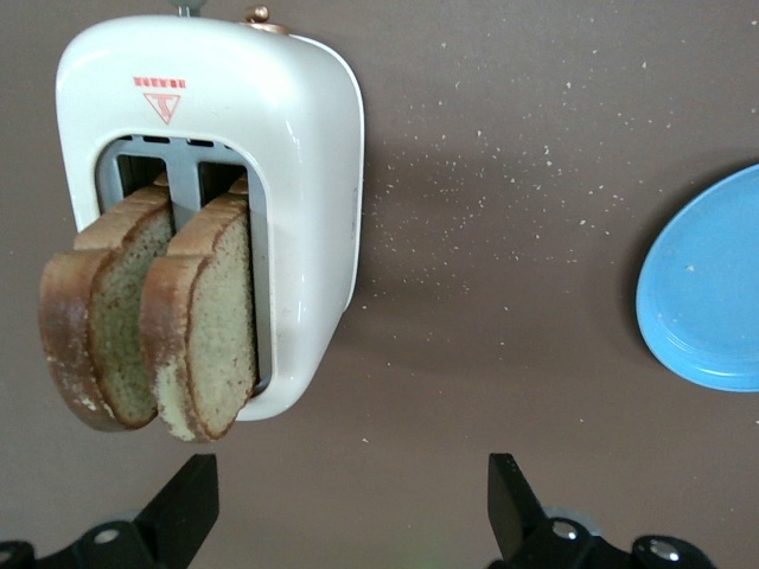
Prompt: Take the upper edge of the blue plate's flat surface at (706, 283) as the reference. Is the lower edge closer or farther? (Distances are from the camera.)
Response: Farther.

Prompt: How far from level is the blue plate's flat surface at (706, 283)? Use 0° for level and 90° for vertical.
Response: 1 degree.

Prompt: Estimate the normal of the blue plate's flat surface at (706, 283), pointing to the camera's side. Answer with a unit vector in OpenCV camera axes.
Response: [-0.10, 0.41, -0.91]

